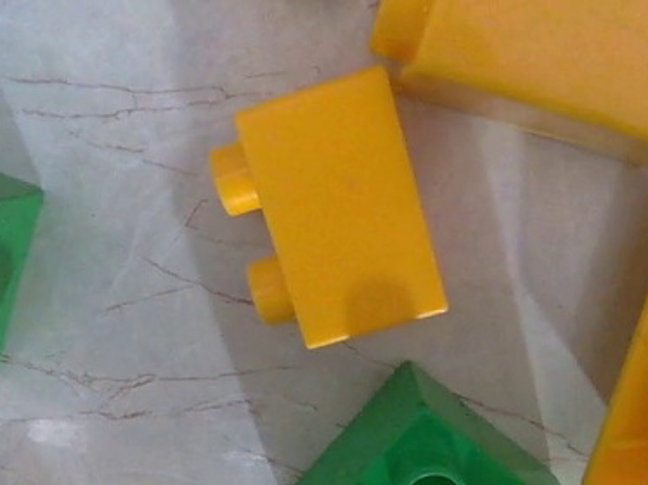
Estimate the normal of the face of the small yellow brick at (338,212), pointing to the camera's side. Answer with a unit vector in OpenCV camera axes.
[-0.02, 0.15, -0.99]

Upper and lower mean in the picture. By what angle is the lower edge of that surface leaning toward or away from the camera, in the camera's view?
Away from the camera by 6°

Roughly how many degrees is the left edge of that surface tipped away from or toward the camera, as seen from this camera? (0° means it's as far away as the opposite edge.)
0°

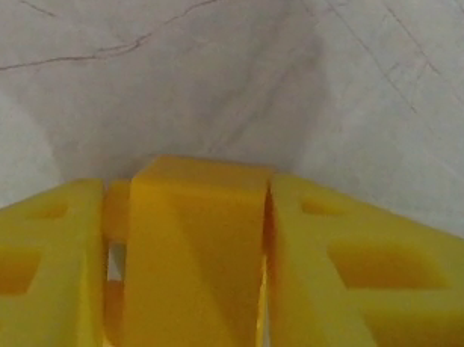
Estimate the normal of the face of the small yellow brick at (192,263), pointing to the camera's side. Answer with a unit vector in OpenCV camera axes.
[-0.09, 0.32, -0.94]

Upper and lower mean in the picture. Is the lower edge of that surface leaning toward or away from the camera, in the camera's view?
Away from the camera

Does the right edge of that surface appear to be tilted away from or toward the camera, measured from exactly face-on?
Toward the camera

